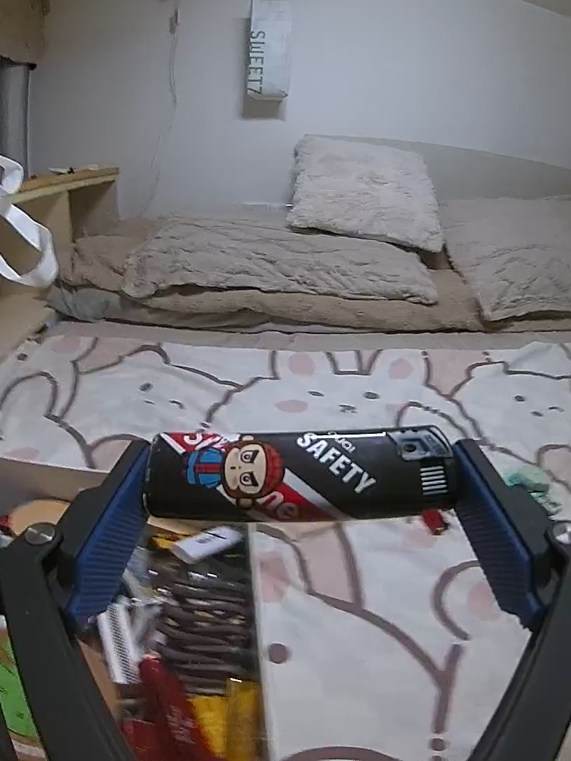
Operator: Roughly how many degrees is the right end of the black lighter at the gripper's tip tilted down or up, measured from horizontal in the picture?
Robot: up by 1 degree
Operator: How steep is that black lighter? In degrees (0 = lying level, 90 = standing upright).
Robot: 2 degrees
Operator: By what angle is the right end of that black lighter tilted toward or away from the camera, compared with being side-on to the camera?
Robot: 0 degrees
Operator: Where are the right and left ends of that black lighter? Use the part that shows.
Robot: (459, 469) and (143, 475)
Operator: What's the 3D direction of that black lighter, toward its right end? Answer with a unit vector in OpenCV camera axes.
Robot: [1.00, -0.01, -0.03]
